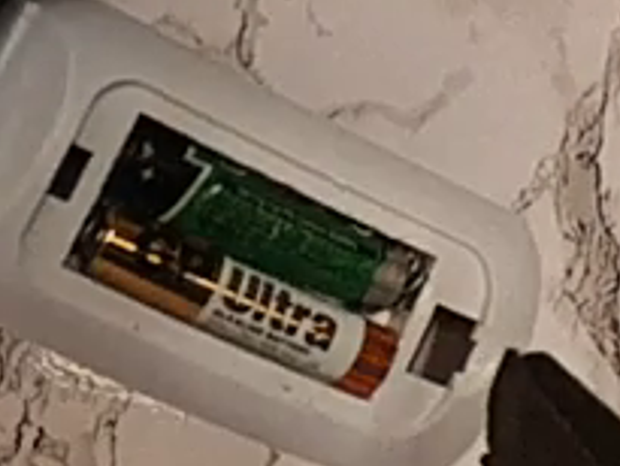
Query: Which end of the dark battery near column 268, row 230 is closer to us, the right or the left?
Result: The left end.
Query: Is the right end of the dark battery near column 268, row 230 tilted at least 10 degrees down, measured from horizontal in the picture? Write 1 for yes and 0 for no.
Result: 1
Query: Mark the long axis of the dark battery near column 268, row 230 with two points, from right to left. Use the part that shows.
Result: column 418, row 294 and column 121, row 161
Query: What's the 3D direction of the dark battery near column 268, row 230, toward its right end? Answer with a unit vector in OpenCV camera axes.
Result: [0.86, 0.39, 0.34]
